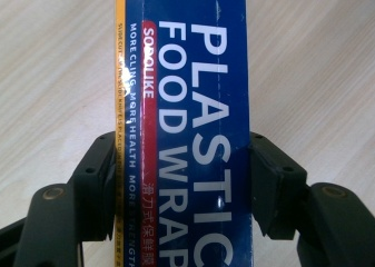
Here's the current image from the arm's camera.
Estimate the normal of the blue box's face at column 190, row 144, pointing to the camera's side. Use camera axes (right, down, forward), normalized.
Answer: (0.29, -0.07, -0.95)
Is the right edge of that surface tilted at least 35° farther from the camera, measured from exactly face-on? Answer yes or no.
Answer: No
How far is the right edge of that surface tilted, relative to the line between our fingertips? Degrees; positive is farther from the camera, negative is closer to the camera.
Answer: 9
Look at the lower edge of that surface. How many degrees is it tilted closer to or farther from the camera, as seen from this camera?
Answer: 2° closer to the camera
